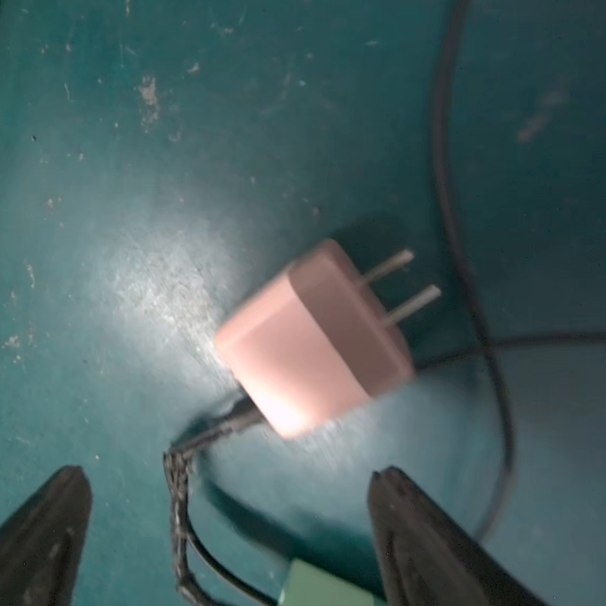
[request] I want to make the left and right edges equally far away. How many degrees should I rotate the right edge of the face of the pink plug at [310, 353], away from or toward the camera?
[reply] Turn it 5° away from the camera.
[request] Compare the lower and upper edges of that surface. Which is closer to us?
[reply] Upper.
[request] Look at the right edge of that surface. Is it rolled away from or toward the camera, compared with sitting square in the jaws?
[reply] Toward.
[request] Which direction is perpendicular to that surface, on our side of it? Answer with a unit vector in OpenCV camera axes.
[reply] x=-0.10, y=0.29, z=-0.95
